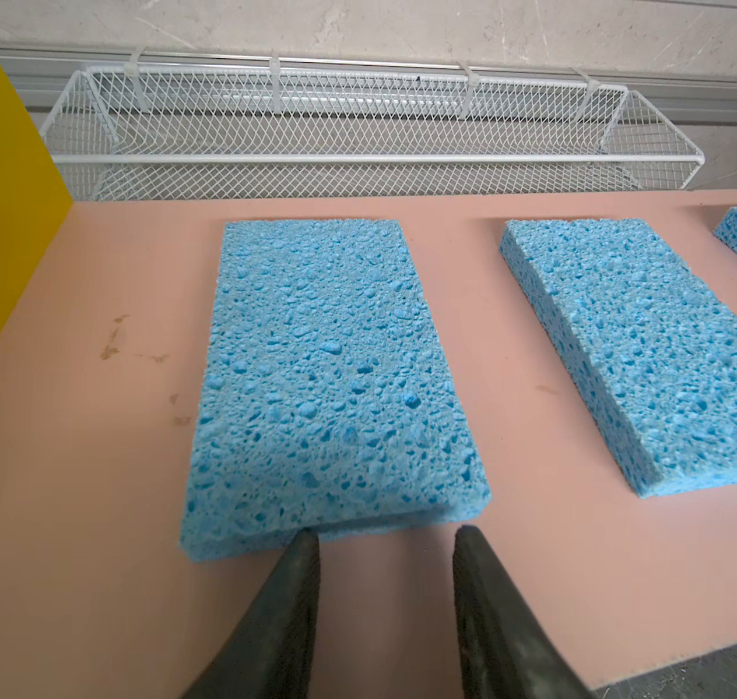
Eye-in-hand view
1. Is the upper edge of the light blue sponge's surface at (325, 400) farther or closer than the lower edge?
farther
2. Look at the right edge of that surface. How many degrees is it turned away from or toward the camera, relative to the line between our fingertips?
away by 5 degrees
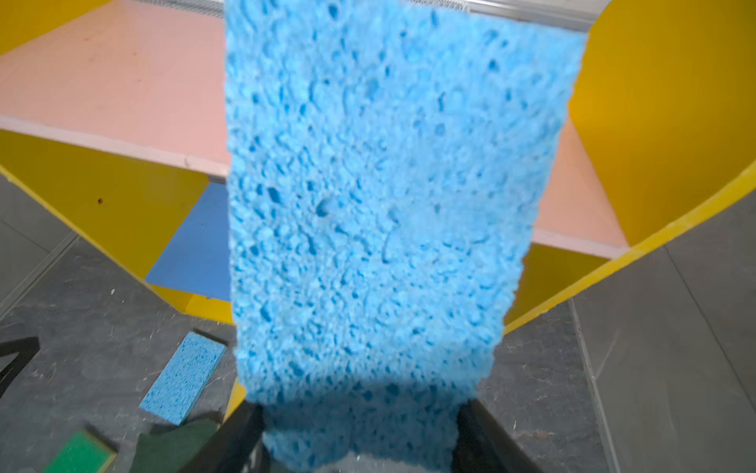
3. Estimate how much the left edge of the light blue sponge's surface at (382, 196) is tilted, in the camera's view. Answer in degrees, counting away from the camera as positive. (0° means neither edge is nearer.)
-6
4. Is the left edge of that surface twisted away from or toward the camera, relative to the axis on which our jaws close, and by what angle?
0 degrees
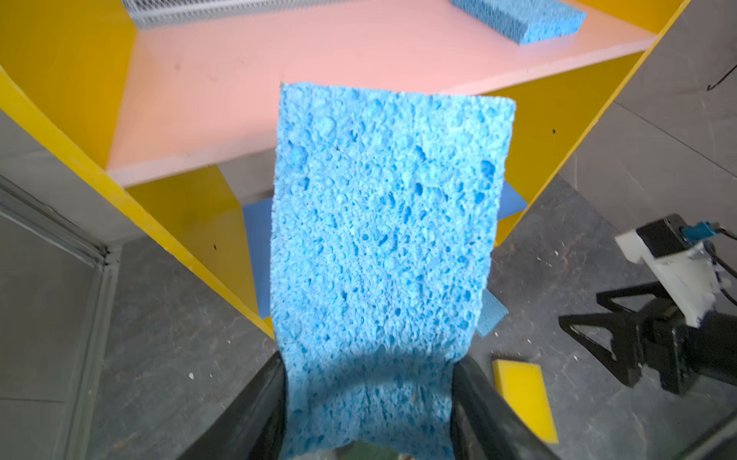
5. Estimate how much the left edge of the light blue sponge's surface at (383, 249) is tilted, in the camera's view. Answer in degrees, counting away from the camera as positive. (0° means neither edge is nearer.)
0
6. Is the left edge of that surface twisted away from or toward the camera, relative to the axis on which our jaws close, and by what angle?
away by 4 degrees
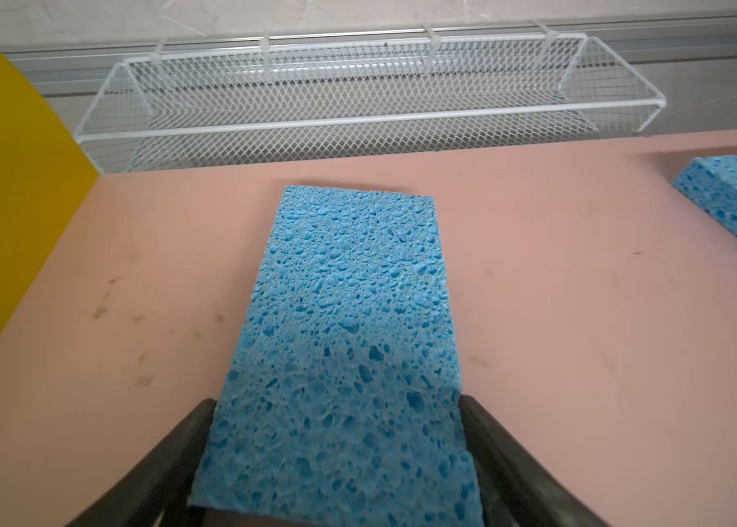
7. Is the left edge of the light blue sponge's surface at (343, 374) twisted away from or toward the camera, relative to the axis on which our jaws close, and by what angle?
0 degrees
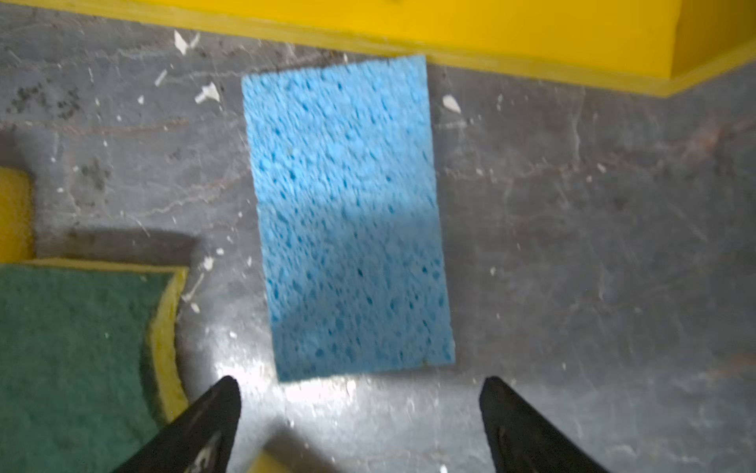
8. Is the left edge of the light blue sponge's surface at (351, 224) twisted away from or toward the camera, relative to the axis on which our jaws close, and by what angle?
away by 1 degree
